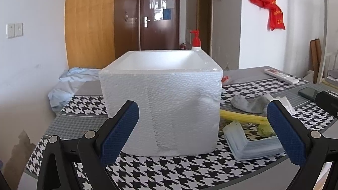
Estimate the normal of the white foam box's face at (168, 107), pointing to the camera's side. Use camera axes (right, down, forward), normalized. (0.01, 0.44, -0.90)
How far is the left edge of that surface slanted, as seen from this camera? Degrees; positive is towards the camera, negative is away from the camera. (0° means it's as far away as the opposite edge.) 1
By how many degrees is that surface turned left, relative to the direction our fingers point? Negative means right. -12
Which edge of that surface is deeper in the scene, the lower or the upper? Lower.
